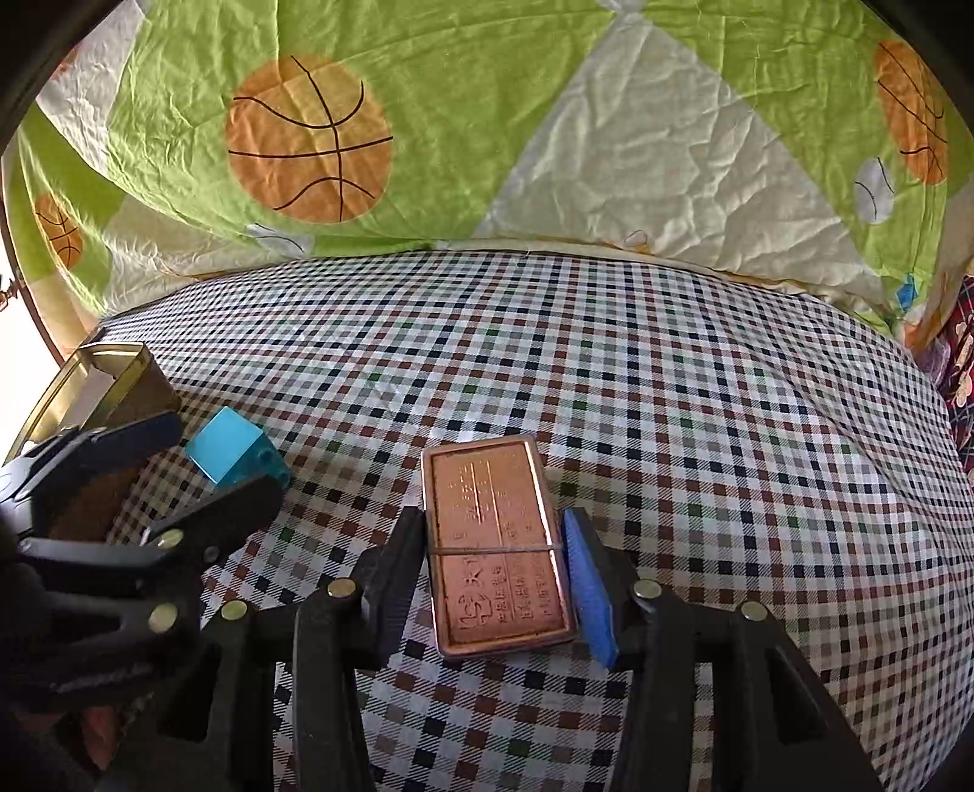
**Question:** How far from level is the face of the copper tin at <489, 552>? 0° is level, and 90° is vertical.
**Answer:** 6°

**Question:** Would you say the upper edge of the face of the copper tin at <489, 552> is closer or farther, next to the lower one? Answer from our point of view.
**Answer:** farther

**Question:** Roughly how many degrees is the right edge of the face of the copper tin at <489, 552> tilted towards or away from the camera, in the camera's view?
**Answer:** towards the camera by 3°

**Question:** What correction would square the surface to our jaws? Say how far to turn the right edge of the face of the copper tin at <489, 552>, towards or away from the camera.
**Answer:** turn it away from the camera by 3°

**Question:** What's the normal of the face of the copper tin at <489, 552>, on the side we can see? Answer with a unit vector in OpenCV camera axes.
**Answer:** (-0.06, -0.62, -0.78)

